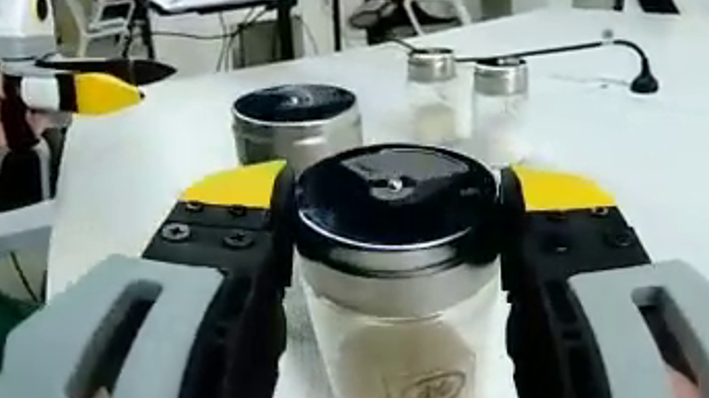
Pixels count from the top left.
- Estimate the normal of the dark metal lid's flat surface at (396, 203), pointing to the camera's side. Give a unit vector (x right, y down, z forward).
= x=-0.03, y=-0.78, z=-0.63
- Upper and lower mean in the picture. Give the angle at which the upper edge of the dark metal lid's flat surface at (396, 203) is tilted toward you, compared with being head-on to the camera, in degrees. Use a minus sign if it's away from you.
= -50
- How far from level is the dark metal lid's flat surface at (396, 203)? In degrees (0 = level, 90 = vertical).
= 8°.
